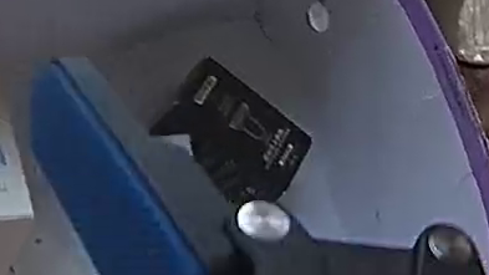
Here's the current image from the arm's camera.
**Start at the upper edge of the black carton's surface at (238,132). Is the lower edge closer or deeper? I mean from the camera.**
closer

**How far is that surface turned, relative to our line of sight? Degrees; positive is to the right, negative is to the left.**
29

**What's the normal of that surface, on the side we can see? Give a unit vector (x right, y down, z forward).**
x=0.46, y=-0.33, z=-0.83

